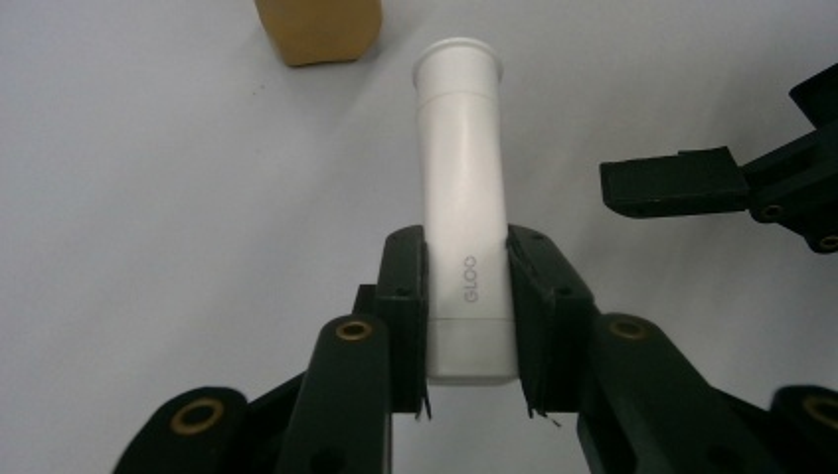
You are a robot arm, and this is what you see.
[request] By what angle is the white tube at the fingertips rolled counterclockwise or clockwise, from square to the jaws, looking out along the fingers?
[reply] 1° counterclockwise
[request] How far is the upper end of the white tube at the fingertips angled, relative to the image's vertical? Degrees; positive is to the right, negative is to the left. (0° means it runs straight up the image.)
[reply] -3
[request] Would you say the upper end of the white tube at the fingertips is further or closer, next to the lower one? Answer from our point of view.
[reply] further
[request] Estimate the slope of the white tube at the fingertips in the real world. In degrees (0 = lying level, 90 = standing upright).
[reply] 2°
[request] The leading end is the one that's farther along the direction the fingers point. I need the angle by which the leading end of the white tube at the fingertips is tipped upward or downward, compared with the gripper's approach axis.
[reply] 55° upward
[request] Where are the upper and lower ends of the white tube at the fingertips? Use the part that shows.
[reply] (456, 38) and (474, 384)
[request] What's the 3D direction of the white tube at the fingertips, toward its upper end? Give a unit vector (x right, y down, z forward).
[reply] (-0.02, -0.95, 0.30)
